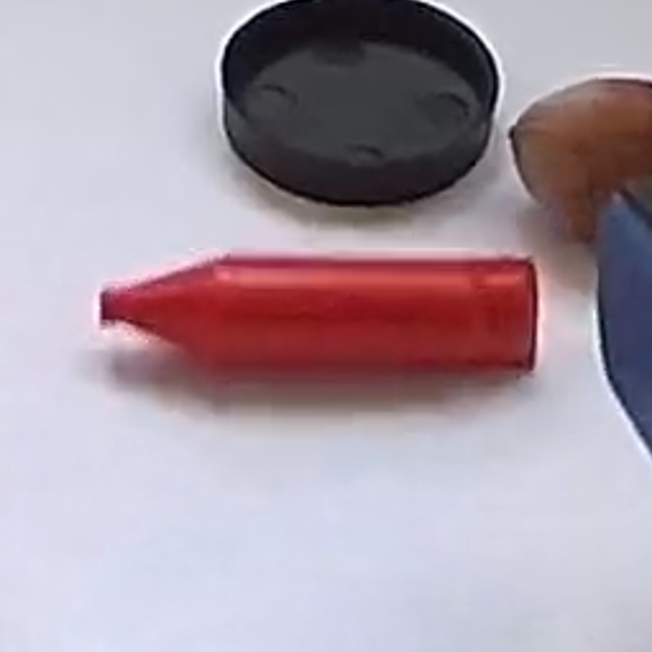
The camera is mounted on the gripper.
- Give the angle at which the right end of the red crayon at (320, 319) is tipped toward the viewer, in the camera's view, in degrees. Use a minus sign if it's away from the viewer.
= -3
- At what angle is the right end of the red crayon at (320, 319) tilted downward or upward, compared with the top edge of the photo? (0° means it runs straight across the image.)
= Down by 2°.
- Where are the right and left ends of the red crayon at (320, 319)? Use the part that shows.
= (540, 325) and (100, 309)
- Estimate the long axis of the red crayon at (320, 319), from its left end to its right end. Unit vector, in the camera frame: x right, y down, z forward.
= x=1.00, y=0.04, z=0.05
